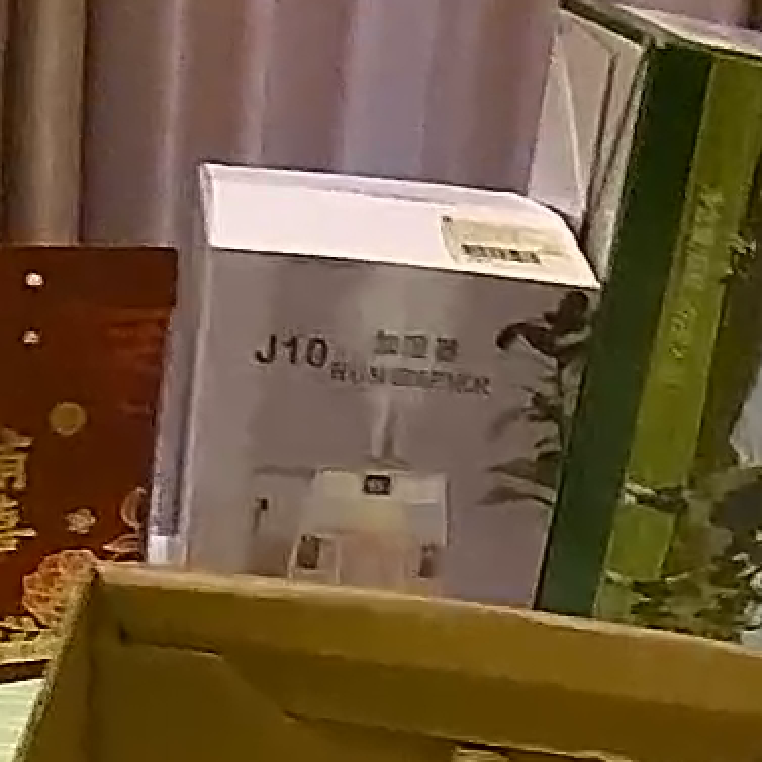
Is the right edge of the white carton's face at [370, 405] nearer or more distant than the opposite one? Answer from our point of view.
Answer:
More distant
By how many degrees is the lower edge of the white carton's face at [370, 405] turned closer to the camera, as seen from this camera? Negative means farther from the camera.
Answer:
-21
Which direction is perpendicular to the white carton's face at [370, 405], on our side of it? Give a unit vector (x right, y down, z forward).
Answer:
[0.14, 0.35, -0.93]
